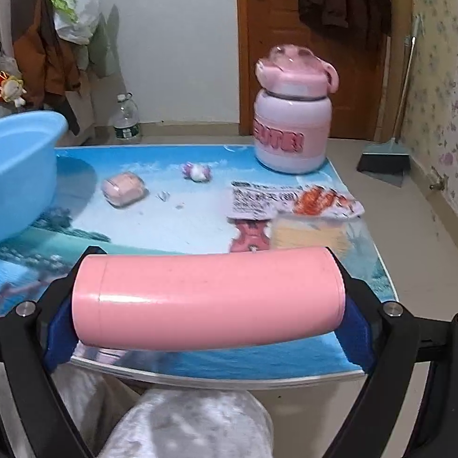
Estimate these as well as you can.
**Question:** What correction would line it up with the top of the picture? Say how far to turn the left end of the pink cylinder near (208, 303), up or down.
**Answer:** turn it up by 2 degrees

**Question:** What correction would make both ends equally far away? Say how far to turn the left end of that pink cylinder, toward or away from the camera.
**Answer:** turn it away from the camera by 5 degrees

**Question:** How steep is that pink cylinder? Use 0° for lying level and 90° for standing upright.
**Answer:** 4 degrees

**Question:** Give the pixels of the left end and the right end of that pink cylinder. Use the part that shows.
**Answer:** (71, 299) and (344, 287)

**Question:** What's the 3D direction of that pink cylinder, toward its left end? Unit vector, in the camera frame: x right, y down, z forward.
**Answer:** [-0.99, 0.03, -0.15]

